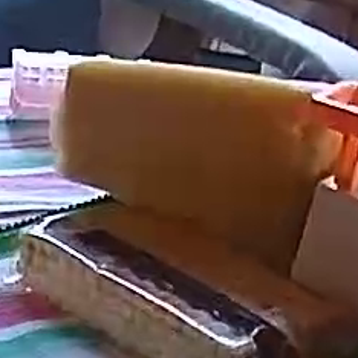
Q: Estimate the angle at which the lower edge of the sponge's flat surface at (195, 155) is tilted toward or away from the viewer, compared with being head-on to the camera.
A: Away by 6 degrees.
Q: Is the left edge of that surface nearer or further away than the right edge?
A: Further away.
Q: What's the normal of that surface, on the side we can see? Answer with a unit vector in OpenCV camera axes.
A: (-0.40, 0.12, -0.91)
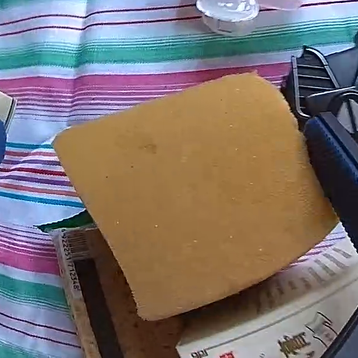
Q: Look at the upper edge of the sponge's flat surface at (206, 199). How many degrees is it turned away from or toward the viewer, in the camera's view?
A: Away by 10 degrees.
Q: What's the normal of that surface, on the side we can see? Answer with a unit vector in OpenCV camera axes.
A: (-0.02, -0.23, -0.97)
